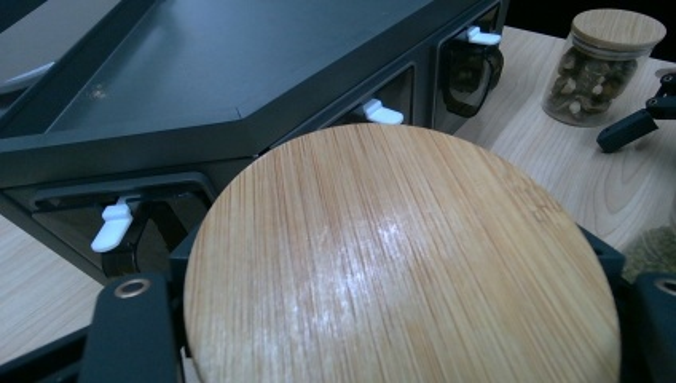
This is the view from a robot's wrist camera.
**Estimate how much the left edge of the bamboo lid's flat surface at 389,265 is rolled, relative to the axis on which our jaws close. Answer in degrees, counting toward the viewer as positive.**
-2

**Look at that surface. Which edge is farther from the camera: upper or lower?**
the upper edge

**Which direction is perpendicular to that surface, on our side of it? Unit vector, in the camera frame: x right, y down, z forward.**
[-0.04, -0.67, -0.74]

